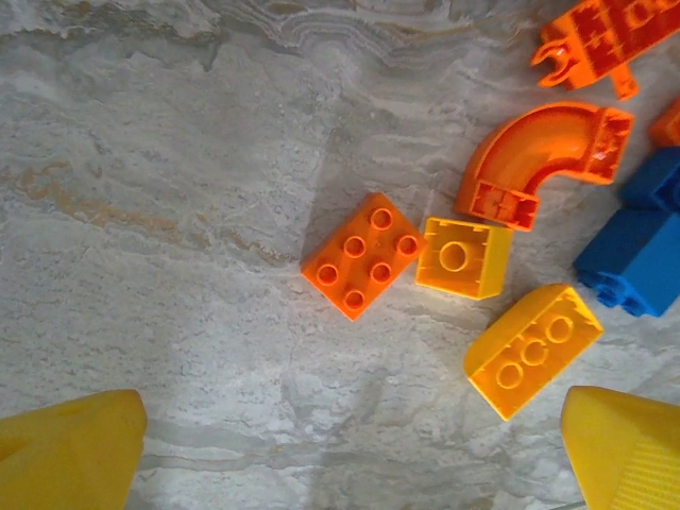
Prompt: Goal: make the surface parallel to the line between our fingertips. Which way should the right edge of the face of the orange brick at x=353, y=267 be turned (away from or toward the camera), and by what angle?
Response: turn it toward the camera by 8°

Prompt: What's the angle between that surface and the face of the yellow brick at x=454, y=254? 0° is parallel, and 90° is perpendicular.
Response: 39°

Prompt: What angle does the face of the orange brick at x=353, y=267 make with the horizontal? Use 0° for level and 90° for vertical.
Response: 2°

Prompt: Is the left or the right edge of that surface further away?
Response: the right edge

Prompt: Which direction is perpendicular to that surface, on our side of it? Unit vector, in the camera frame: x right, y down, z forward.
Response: (0.11, 0.12, -0.99)

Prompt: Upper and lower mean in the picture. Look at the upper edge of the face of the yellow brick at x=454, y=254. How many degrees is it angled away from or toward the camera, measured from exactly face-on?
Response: away from the camera by 3°

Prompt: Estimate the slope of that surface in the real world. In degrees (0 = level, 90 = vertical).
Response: 41°

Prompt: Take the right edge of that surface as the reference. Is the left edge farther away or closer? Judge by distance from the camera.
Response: farther away

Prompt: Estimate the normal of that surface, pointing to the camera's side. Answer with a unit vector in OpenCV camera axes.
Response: (-0.53, -0.06, -0.85)

